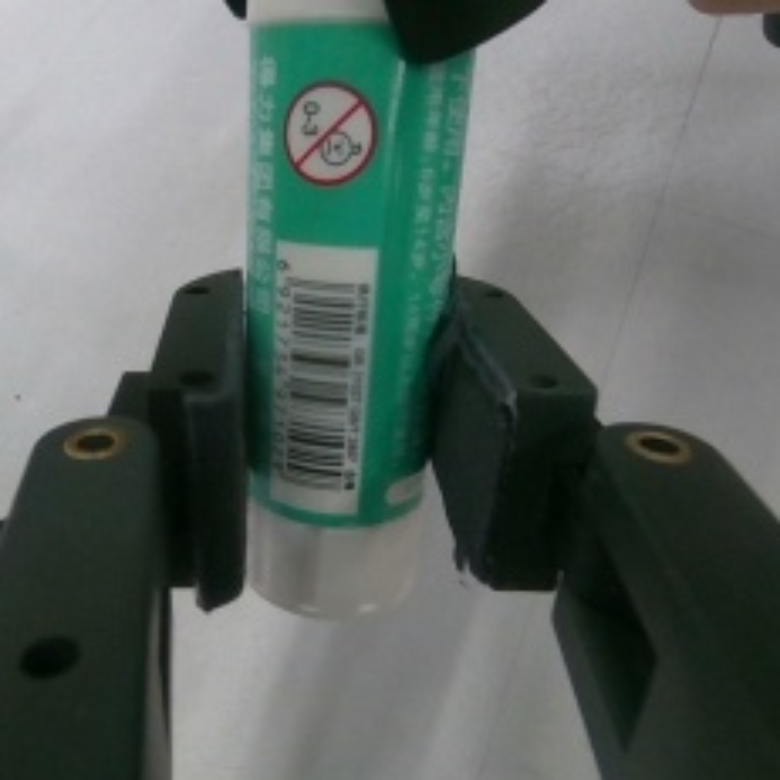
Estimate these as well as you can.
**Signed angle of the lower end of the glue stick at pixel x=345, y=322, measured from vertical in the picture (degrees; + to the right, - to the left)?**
-3

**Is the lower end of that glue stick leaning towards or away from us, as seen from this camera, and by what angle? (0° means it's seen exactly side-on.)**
12 degrees away from us

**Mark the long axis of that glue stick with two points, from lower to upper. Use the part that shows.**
x=329, y=617 and x=361, y=1

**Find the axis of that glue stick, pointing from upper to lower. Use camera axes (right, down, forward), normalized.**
[-0.07, 0.96, 0.26]

